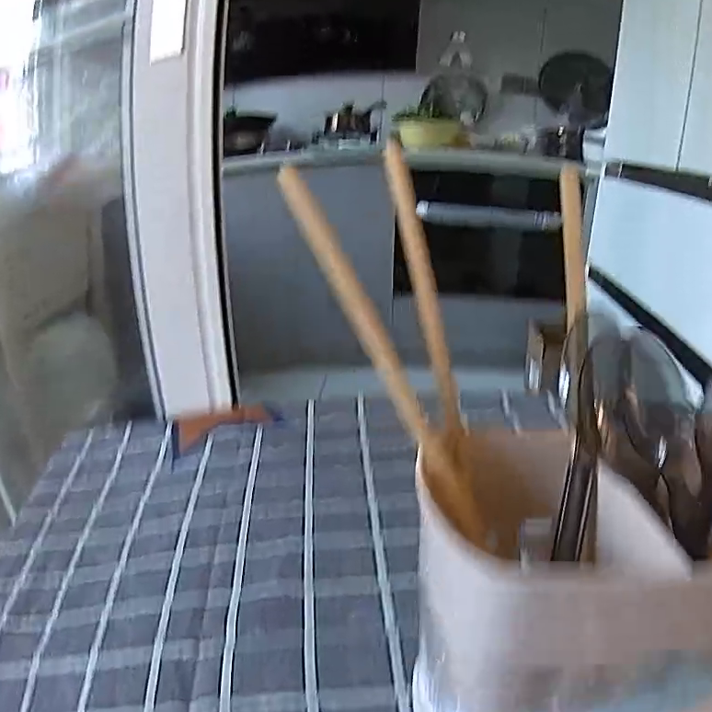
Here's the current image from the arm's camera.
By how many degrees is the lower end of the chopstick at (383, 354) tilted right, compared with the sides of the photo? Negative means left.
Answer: 28
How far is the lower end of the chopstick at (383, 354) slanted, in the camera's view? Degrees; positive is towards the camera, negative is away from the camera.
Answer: 3
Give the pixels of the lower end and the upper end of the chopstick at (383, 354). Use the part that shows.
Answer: (482, 548) and (282, 167)
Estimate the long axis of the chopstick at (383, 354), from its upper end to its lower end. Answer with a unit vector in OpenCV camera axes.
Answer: (0.47, 0.88, -0.07)
